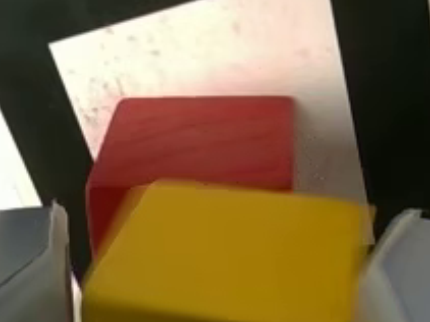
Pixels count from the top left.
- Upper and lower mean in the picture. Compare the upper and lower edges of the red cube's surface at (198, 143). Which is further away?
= upper
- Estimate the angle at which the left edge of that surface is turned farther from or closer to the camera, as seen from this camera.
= 4 deg farther
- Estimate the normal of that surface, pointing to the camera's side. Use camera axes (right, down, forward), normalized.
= [-0.03, -0.85, -0.52]
